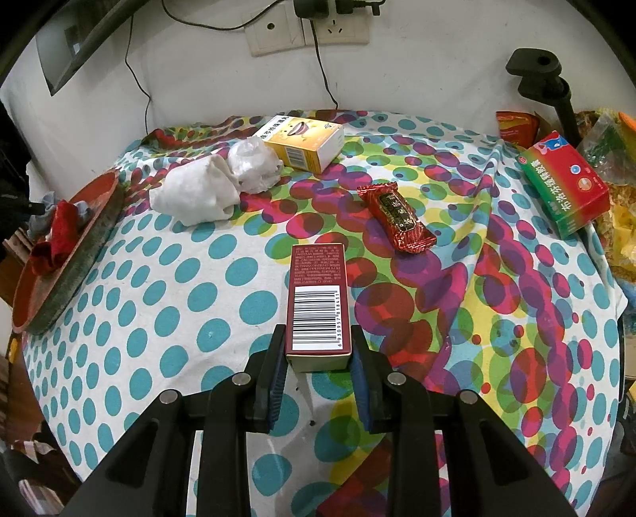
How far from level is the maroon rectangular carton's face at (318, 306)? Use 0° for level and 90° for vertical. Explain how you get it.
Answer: Normal (right, down, forward): x=-0.04, y=-0.61, z=-0.80
Up: x=-0.13, y=-0.60, z=-0.79
Result: 5 degrees
